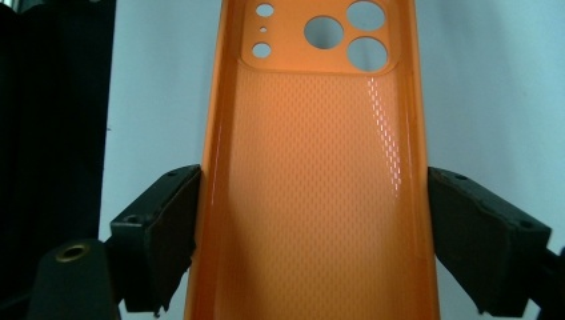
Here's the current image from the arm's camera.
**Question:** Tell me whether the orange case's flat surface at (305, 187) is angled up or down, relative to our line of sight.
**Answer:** up

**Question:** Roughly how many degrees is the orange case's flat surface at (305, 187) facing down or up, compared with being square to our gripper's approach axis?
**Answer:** 34° up

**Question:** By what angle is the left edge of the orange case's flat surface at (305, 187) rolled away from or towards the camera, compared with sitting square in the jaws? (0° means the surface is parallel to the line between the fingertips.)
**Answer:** 1° away

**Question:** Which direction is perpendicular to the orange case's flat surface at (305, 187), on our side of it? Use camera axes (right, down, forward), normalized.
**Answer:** [-0.02, -0.27, -0.96]

